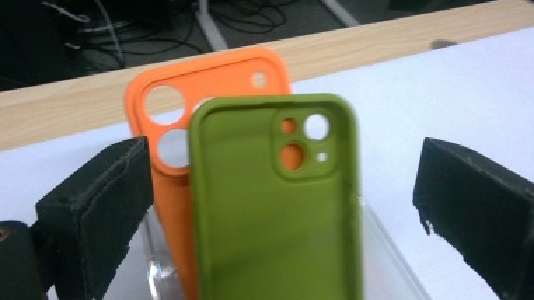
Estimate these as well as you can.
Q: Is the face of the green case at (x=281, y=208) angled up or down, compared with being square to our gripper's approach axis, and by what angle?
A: 15 deg up.
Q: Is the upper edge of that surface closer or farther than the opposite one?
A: Closer.
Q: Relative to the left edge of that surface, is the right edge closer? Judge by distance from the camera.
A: No.
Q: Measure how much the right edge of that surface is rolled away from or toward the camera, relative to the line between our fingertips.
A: 13 deg away from the camera.
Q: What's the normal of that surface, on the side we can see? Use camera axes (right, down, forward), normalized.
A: [0.26, 0.10, -0.96]
